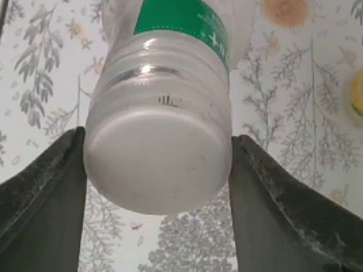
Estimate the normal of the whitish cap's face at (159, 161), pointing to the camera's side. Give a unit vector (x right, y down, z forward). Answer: [0.02, 0.62, -0.79]
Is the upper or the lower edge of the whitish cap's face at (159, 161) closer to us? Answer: upper
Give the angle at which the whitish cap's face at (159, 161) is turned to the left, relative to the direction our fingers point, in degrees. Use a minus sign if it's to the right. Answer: 0
